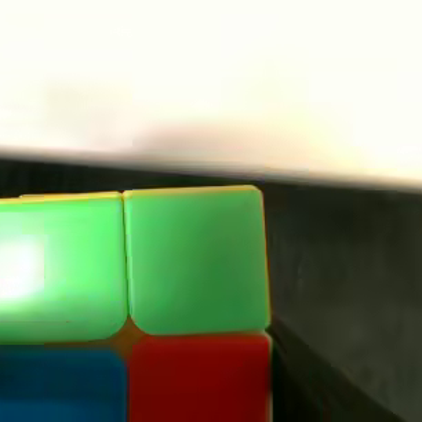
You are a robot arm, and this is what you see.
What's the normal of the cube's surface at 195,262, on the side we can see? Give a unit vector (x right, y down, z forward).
[0.21, -0.10, -0.97]
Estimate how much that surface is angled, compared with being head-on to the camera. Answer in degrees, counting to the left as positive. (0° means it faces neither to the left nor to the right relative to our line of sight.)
-10
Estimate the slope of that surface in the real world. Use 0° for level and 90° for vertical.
10 degrees
